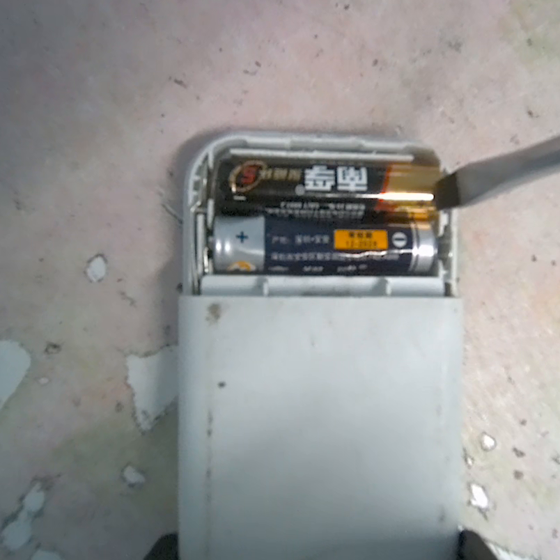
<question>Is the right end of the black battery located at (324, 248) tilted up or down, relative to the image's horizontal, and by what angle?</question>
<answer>Down by 2 degrees.</answer>
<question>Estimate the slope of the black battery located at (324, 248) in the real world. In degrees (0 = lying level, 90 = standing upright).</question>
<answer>1 degree.</answer>
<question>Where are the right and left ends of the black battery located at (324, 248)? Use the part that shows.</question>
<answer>(437, 252) and (211, 244)</answer>
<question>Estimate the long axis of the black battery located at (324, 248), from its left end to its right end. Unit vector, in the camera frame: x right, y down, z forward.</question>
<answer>(1.00, 0.03, 0.02)</answer>
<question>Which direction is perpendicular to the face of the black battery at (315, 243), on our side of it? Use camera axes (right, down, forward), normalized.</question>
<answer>(0.02, -0.03, -1.00)</answer>
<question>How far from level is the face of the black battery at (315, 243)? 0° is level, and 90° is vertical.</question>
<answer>2 degrees.</answer>
